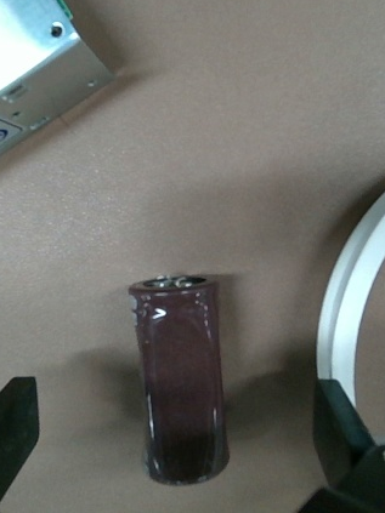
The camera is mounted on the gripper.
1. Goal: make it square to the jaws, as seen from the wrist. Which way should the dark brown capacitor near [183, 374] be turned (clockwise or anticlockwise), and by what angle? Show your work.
Ends: upper [174, 275]; lower [192, 484]
Axis, lower to upper (right, down, forward): (-0.08, -0.99, -0.06)
Fingers: (0.03, -0.15, 0.99)
Result: Turn it clockwise by 4°
